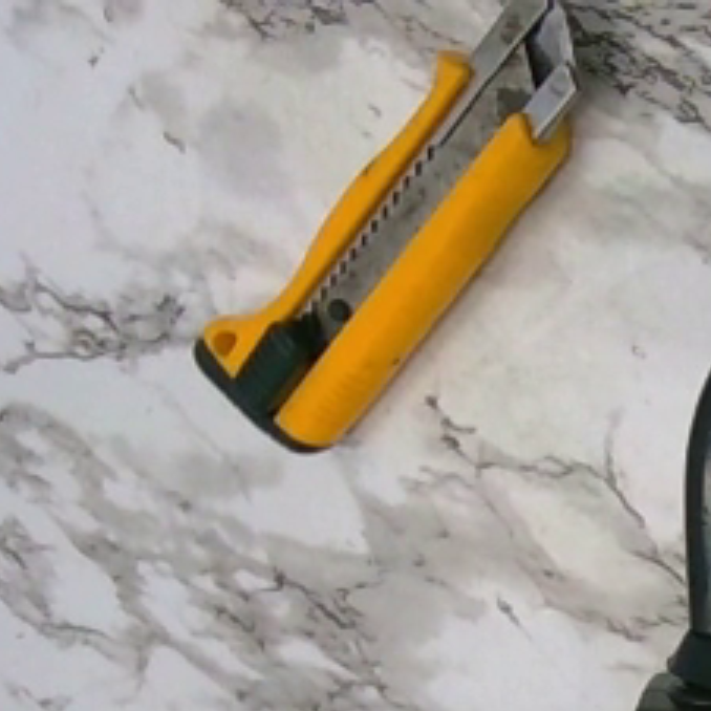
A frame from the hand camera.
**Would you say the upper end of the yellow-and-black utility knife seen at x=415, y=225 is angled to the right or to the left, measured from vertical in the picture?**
Right.

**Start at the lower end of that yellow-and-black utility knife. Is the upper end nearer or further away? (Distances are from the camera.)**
Nearer.

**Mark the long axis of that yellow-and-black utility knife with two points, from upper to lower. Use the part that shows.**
x=567, y=10 and x=268, y=434

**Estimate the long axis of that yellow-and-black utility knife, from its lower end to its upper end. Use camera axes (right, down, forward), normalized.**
(0.44, -0.61, -0.66)

